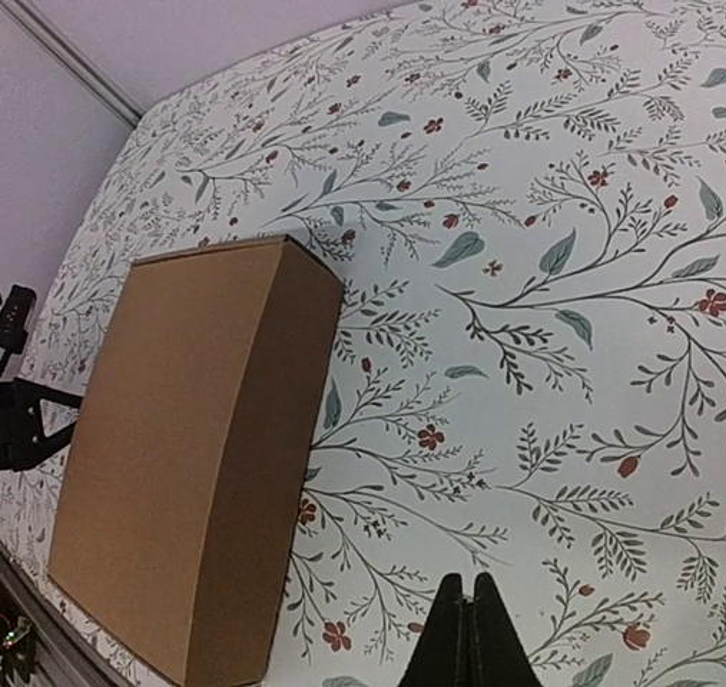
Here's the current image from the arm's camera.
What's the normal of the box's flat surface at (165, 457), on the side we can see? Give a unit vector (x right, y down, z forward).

(-0.51, -0.37, -0.78)

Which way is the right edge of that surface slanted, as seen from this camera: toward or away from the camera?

toward

